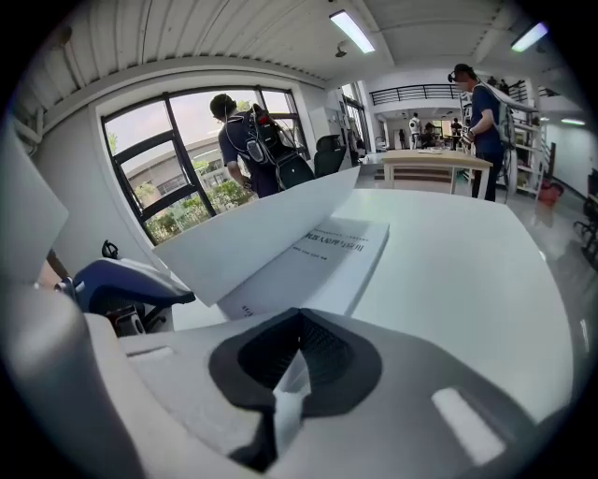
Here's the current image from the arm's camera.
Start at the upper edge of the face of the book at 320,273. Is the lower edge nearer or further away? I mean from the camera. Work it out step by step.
Normal (right, down, forward): x=-0.27, y=-0.82, z=-0.50
Result: nearer
